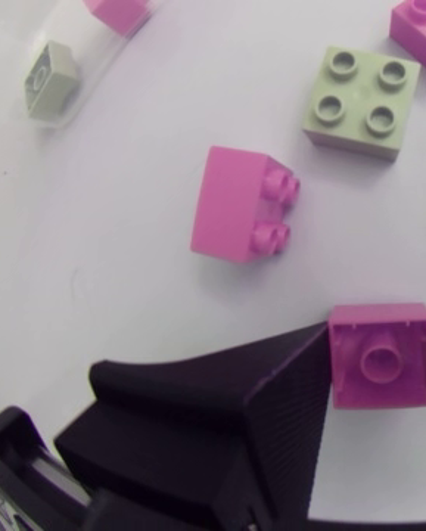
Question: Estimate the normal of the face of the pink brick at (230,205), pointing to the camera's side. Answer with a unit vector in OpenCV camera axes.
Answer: x=-0.45, y=0.10, z=-0.89

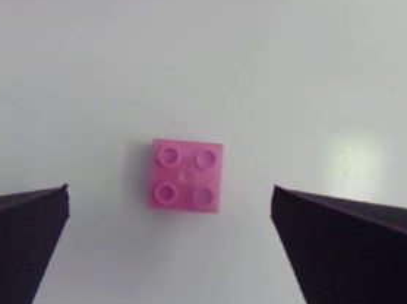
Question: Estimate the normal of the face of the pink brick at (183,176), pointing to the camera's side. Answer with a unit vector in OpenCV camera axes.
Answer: x=0.11, y=-0.03, z=-0.99

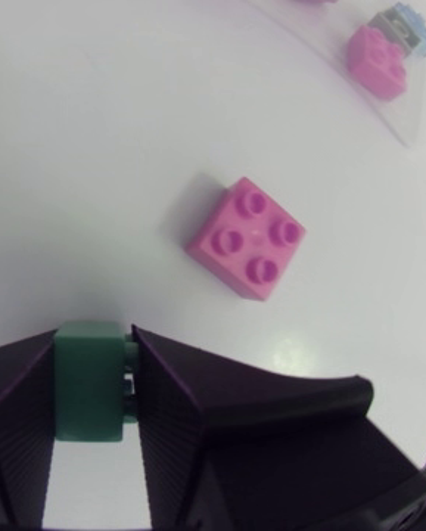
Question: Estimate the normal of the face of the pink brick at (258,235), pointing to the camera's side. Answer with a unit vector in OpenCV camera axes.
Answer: x=0.27, y=-0.01, z=-0.96

